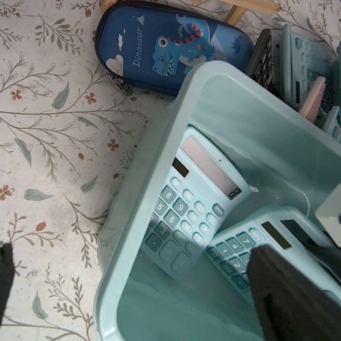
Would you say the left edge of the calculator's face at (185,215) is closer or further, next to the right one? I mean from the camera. Closer.
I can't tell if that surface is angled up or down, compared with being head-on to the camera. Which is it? Down.
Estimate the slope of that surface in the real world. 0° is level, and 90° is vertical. 10°.
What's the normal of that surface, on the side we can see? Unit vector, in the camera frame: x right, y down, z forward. [0.34, 0.16, -0.93]
